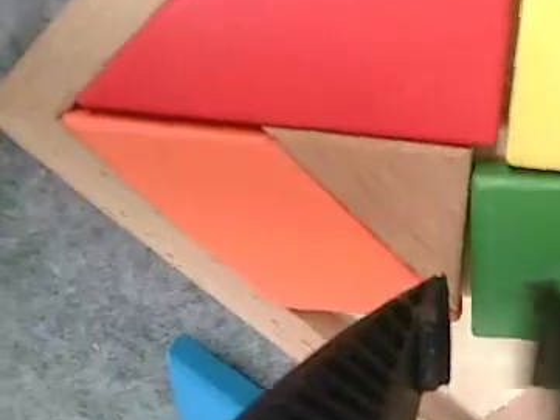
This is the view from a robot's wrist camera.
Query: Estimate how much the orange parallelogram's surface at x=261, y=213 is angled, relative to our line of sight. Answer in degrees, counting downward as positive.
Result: 37
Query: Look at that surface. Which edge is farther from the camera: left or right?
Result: Left
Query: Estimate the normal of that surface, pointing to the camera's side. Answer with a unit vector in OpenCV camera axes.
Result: (-0.29, 0.57, -0.77)
